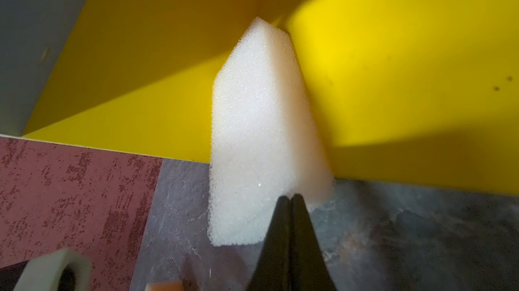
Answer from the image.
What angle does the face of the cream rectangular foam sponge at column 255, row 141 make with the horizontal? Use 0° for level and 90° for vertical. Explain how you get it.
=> Normal (right, down, forward): (-0.81, -0.15, -0.57)
Up: (-0.85, -0.14, -0.50)
Result: 5°.
